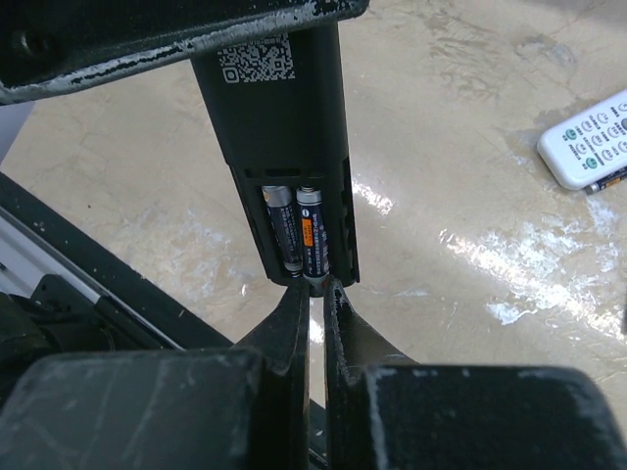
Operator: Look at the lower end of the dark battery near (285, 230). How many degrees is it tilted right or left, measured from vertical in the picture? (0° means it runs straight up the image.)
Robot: Right by 13 degrees
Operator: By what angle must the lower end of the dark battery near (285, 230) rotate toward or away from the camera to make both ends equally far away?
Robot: Turn it toward the camera by 42 degrees
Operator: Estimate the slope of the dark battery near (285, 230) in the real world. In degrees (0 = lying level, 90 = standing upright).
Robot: 52 degrees
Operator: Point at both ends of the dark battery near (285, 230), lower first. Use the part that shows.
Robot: (295, 276) and (274, 184)
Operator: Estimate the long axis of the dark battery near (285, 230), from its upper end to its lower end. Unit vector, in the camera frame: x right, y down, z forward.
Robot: x=0.11, y=0.72, z=0.68
